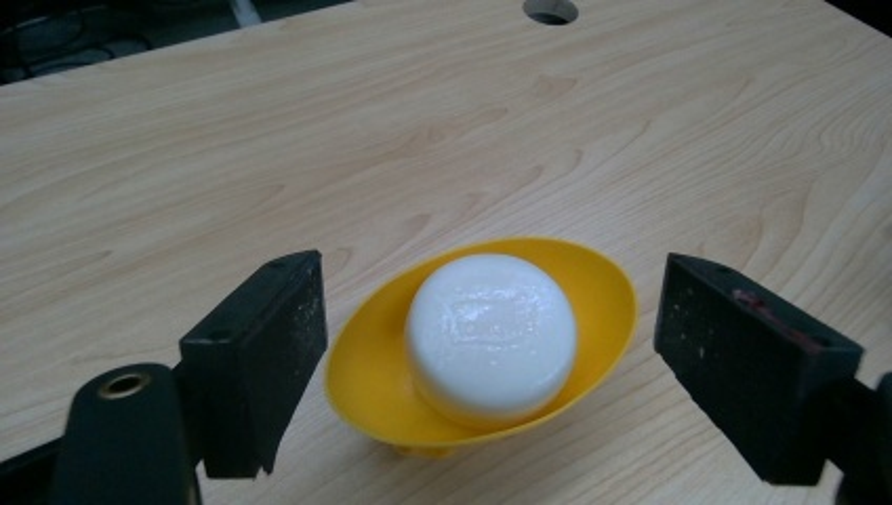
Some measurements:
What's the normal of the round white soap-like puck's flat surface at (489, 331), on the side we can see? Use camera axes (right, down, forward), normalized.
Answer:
x=0.00, y=-0.54, z=-0.84
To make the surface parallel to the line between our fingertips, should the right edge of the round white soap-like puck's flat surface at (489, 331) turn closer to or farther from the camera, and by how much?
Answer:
0 degrees
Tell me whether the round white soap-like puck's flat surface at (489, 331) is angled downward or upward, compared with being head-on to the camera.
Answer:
up
